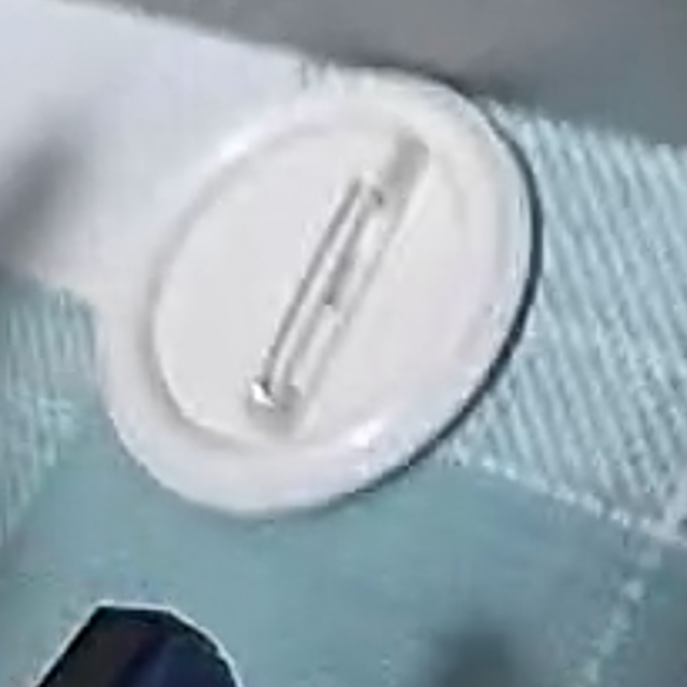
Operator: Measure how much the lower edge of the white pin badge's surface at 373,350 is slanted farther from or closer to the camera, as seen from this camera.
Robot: 30 deg closer.
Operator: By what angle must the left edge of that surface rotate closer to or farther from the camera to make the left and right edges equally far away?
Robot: Turn it 31 deg closer to the camera.
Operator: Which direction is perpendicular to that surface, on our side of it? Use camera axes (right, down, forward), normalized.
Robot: [-0.47, -0.45, -0.76]
